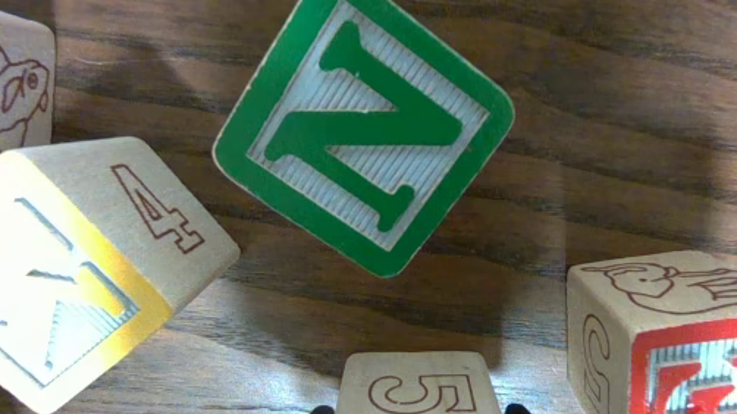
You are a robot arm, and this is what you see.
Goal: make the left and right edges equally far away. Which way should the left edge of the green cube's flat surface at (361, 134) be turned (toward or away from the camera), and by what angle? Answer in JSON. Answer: {"turn": "toward", "degrees": 5}
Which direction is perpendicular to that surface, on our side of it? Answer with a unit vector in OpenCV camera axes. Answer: [-0.07, 0.19, -0.98]
